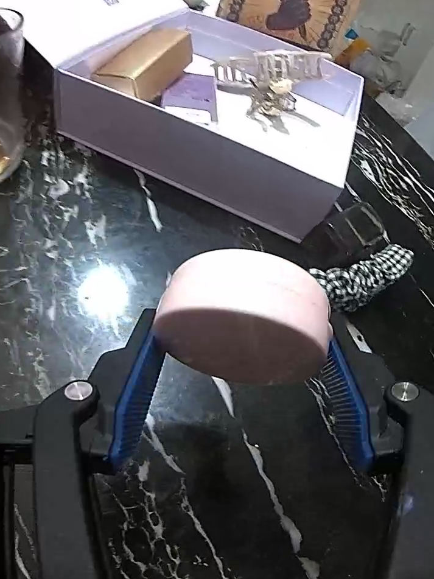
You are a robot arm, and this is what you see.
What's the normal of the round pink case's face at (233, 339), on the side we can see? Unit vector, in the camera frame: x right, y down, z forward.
x=-0.22, y=0.80, z=-0.56
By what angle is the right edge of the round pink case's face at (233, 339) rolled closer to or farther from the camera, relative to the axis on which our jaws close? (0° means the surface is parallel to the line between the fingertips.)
11 degrees closer
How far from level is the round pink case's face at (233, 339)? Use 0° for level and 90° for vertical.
88 degrees
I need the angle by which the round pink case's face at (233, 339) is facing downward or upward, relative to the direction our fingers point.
29 degrees down
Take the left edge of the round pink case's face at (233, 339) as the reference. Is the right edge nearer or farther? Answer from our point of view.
nearer
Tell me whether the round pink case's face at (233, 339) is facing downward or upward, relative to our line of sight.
down
